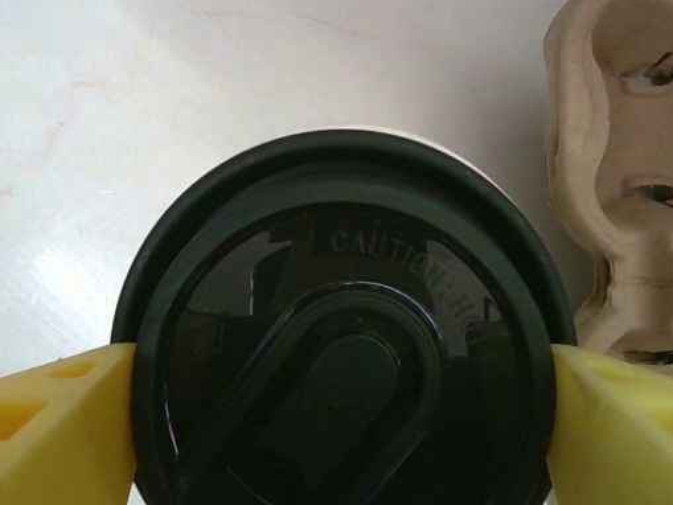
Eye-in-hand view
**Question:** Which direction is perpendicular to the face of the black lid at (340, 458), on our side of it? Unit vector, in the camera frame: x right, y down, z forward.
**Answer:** [0.02, 0.05, -1.00]

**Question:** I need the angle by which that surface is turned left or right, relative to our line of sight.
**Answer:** right by 2 degrees

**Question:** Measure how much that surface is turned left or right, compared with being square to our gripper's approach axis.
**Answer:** right by 2 degrees

